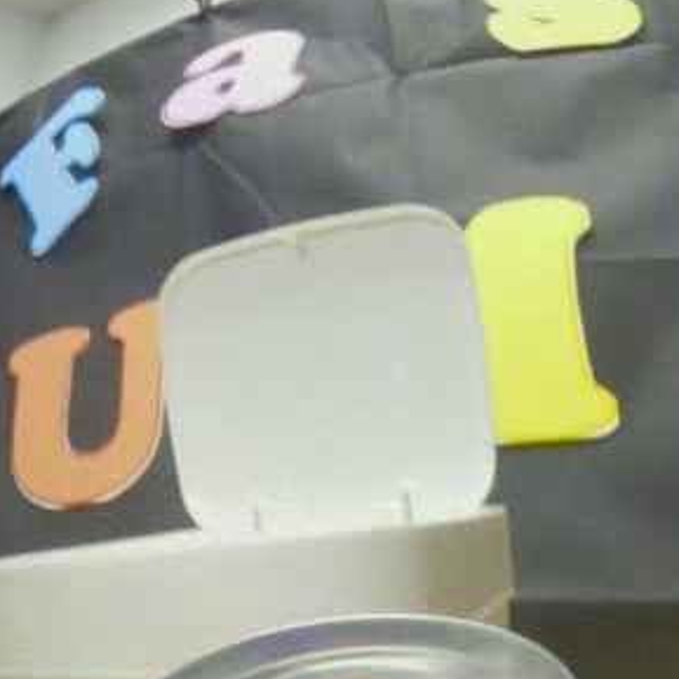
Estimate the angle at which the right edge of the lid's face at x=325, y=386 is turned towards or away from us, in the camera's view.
towards us by 26 degrees
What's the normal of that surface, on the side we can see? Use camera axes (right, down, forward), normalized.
x=-0.42, y=-0.18, z=-0.89
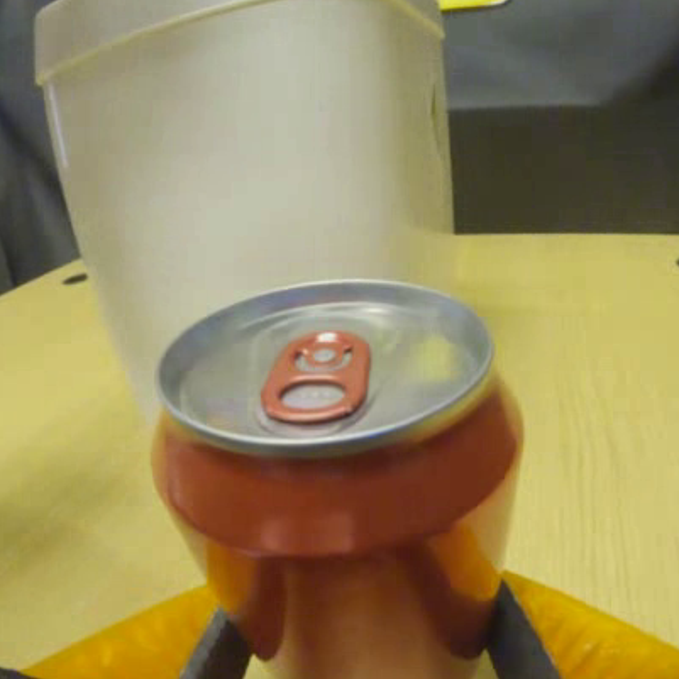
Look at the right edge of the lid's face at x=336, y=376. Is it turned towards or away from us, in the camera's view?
towards us
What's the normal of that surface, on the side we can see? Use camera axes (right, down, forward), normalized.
x=-0.13, y=-0.83, z=-0.54
